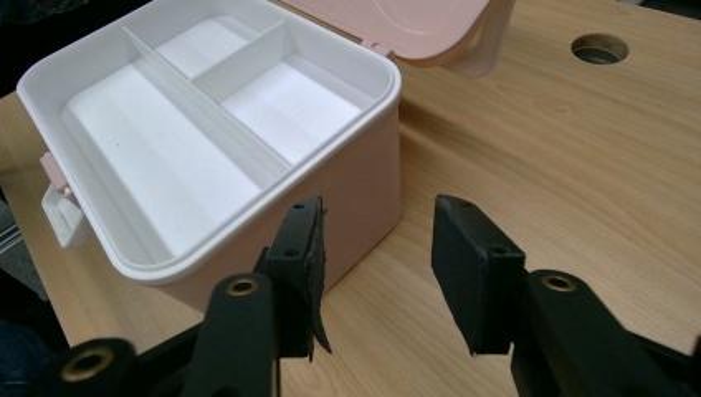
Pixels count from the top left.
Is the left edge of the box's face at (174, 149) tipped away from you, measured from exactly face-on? yes
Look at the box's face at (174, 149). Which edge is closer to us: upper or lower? lower
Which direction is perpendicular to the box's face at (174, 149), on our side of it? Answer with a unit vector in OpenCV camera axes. (-0.15, -0.55, -0.83)
